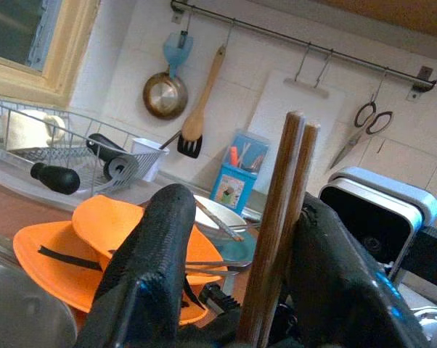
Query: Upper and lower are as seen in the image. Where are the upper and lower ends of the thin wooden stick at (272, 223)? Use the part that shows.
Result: (297, 112) and (243, 343)
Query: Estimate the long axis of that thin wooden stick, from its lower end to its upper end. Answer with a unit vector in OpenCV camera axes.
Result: (0.20, -0.97, -0.11)
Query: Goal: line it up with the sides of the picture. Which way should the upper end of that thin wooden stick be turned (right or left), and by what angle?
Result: turn it 13° left
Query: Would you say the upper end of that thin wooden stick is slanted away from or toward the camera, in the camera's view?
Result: toward the camera
